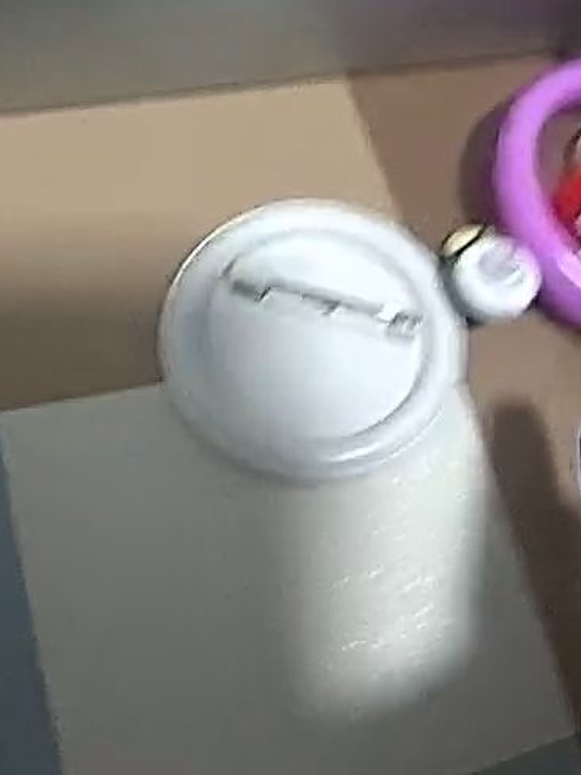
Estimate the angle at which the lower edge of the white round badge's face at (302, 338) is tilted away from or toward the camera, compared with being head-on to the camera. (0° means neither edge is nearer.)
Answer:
toward by 19°
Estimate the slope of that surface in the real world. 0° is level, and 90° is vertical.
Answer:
3°
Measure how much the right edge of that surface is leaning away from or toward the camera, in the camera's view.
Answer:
away by 7°
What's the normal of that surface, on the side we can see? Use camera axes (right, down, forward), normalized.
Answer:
(0.11, -0.28, -0.95)
